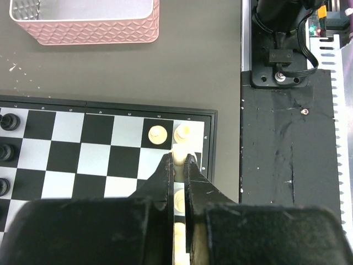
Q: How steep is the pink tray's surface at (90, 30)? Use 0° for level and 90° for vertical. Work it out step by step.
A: Normal (right, down, forward): [0.00, 0.99, -0.16]
Up: [-0.05, -0.17, -0.98]
Result: 89°
